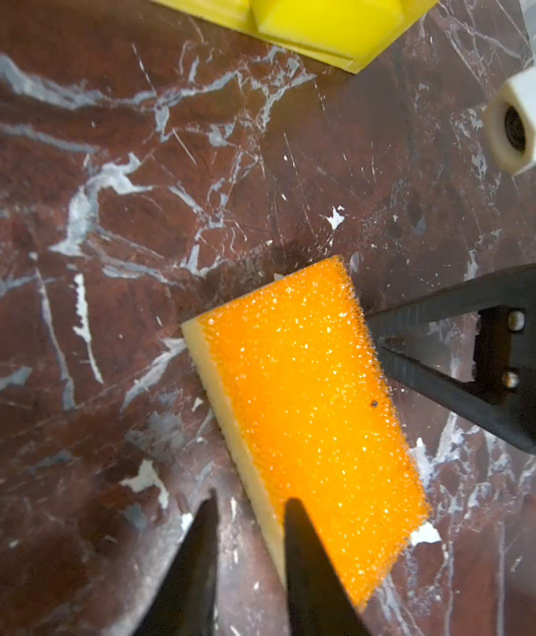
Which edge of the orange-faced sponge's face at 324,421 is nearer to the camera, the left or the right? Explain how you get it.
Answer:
Normal (right, down, forward): [0.49, -0.17, -0.86]
Result: The left edge
